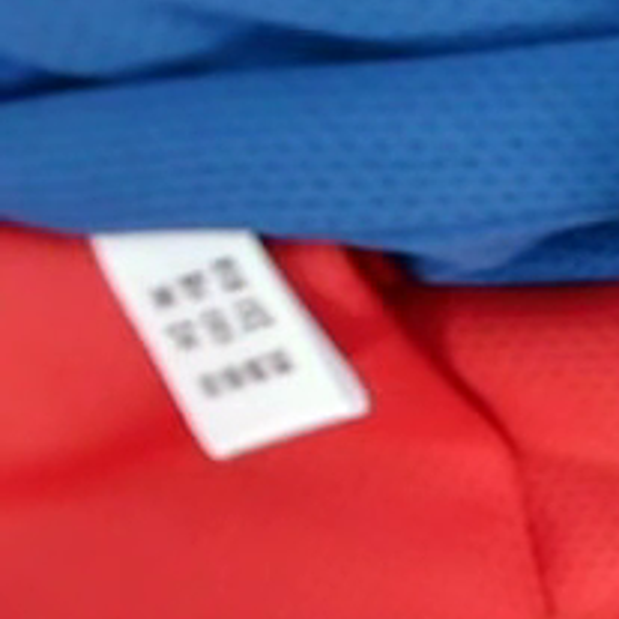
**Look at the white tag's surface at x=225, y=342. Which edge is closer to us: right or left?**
the right edge

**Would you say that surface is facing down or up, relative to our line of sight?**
down

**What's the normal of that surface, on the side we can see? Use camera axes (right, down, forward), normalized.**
[-0.47, 0.25, -0.85]

